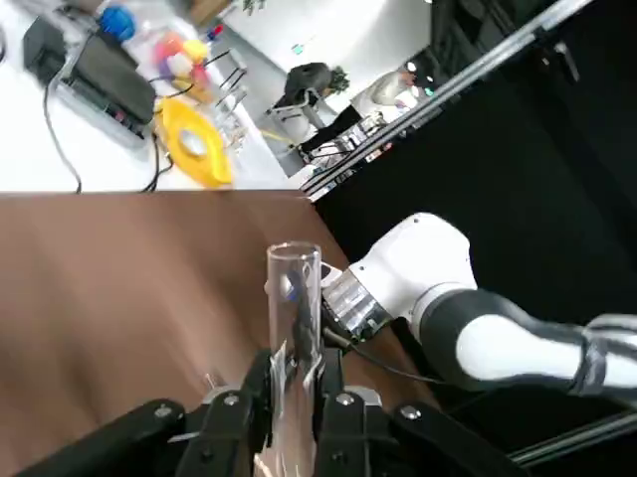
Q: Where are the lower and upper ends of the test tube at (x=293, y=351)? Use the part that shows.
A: (x=292, y=476) and (x=295, y=243)
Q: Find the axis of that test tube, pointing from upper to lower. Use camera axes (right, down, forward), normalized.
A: [-0.02, 0.99, 0.12]
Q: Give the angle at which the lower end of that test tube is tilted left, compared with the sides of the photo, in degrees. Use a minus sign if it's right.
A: 1
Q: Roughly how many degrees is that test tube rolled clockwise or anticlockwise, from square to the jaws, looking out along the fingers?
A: Clockwise by 2°
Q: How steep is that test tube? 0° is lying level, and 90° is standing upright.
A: 36°
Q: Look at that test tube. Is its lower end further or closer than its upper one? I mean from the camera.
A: Further
